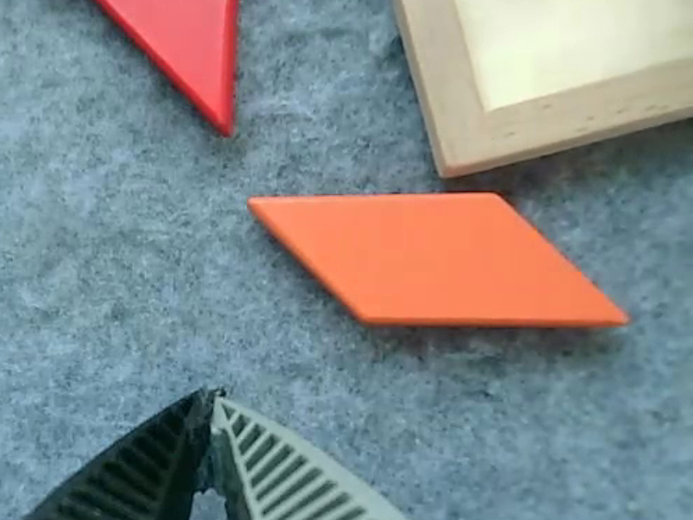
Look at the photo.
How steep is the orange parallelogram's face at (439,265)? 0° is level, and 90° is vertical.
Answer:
1°
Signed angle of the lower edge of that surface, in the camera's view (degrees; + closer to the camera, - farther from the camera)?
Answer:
8
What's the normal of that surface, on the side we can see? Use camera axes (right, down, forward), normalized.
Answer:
x=0.00, y=-0.15, z=-0.99
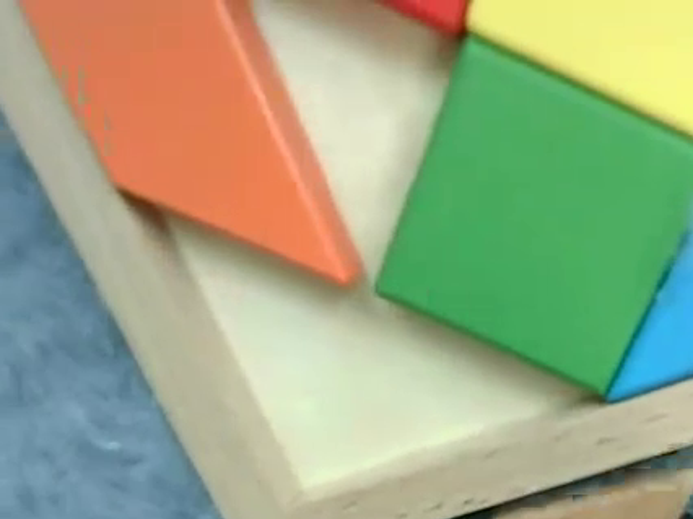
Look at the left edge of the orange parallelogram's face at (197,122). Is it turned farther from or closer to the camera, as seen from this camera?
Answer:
farther
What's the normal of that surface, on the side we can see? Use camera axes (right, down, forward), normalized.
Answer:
x=-0.33, y=0.14, z=-0.93
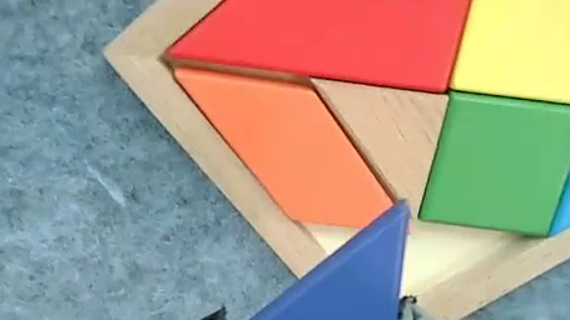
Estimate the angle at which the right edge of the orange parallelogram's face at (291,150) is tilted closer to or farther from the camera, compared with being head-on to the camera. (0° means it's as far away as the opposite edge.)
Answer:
closer by 1°
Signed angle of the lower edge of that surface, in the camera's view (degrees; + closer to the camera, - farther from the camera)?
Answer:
-19
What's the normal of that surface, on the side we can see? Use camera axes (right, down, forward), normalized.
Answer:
x=-0.02, y=0.33, z=-0.94
